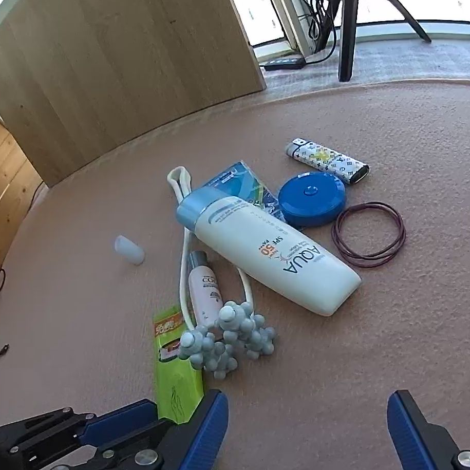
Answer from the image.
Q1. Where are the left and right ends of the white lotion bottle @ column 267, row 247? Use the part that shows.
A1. column 185, row 194 and column 348, row 302

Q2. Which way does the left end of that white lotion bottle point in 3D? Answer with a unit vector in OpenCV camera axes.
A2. (-0.67, -0.46, 0.59)

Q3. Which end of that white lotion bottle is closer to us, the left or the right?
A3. Right.

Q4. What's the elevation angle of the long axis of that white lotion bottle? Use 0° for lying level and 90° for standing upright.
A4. 10°.

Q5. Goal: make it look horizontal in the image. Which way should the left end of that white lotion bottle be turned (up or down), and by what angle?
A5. Turn it down by 34°.

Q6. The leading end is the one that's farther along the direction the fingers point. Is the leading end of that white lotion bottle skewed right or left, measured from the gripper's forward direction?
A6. Left.

